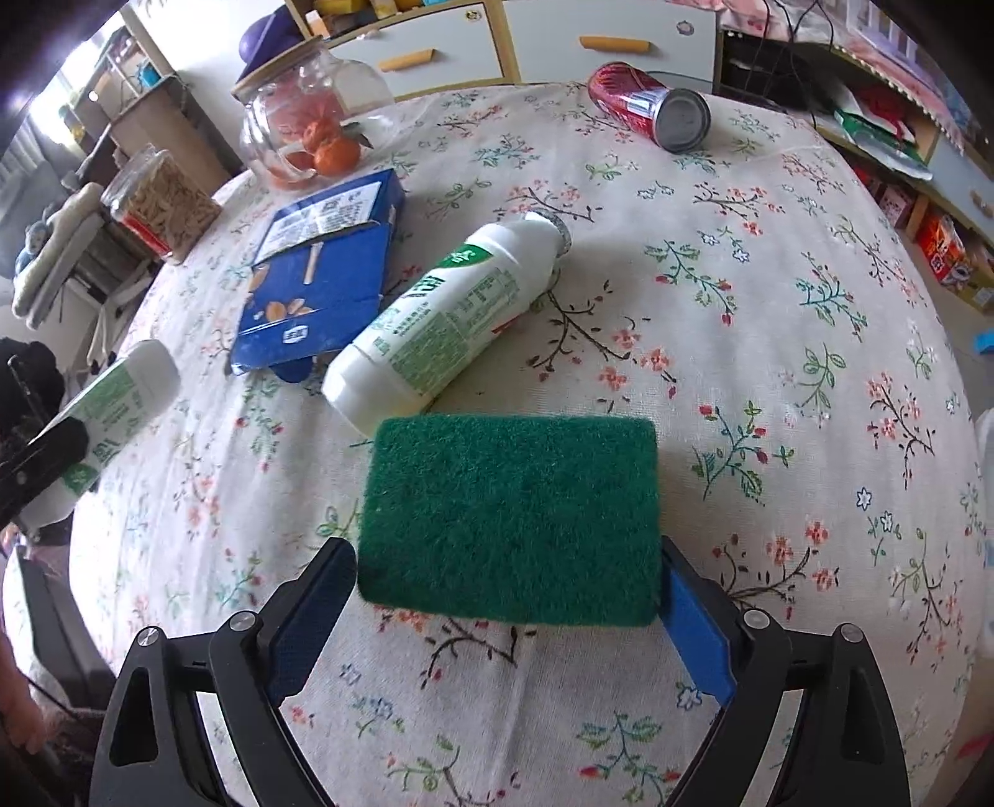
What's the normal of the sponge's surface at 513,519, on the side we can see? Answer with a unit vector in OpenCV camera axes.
[-0.19, -0.40, -0.90]
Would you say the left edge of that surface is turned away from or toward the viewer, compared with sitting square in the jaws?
away from the viewer
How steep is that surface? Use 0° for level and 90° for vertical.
0 deg
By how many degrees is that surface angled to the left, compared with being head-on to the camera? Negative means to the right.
9
